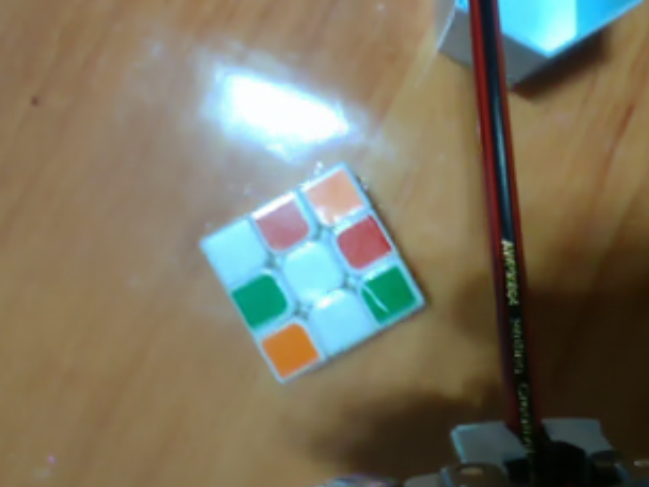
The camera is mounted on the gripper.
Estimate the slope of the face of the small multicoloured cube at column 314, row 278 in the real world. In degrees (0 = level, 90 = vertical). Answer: 1°.
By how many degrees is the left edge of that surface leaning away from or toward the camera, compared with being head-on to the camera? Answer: 2° away.
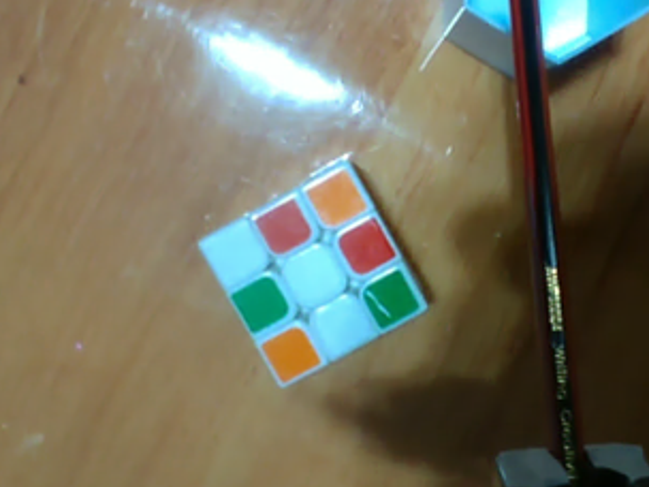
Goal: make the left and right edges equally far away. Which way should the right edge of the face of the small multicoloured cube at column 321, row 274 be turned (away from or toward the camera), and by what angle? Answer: Turn it 2° away from the camera.
